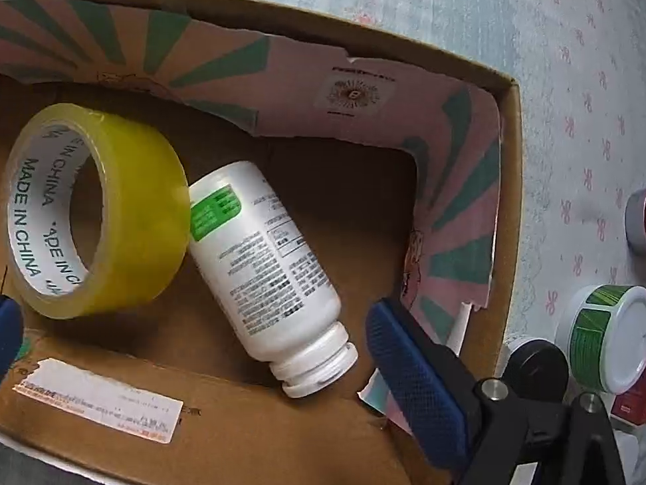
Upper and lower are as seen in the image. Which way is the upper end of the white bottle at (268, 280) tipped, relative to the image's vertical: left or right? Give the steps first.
Ends: upper (210, 173); lower (324, 386)
Result: left
